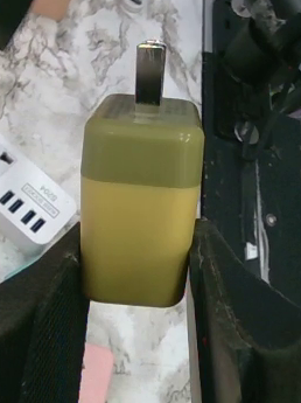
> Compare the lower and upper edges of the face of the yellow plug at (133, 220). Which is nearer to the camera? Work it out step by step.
Normal (right, down, forward): [-0.05, 0.40, -0.92]
Result: The upper edge.
